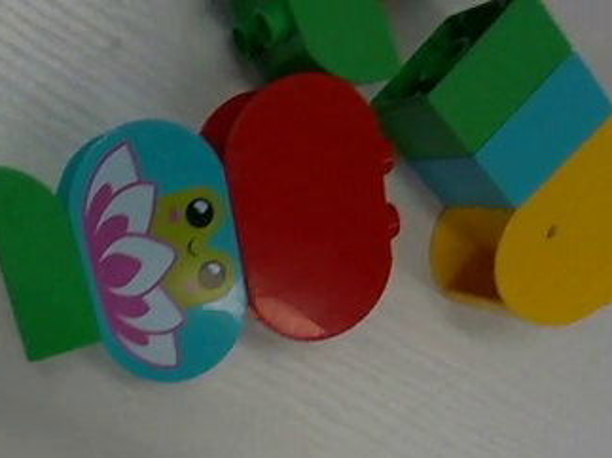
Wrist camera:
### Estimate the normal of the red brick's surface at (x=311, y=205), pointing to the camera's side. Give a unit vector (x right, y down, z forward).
(0.39, 0.06, -0.92)

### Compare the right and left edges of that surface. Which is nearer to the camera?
Left

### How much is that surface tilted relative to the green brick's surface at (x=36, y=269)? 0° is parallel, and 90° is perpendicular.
2°

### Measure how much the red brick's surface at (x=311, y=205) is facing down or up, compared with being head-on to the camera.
2° down

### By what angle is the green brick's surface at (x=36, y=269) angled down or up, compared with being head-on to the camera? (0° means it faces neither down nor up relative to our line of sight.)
5° down

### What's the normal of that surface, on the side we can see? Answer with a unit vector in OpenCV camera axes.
(0.42, 0.05, -0.91)

